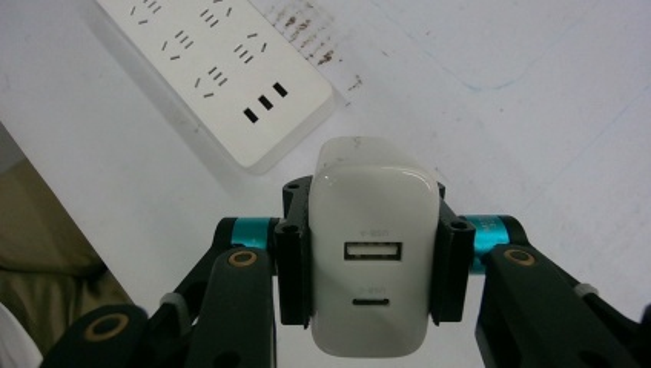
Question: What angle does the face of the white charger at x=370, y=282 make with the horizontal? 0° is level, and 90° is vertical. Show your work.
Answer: Normal (right, down, forward): [-0.02, 0.26, -0.97]
Up: [-0.07, -0.16, -0.99]
Result: 24 degrees

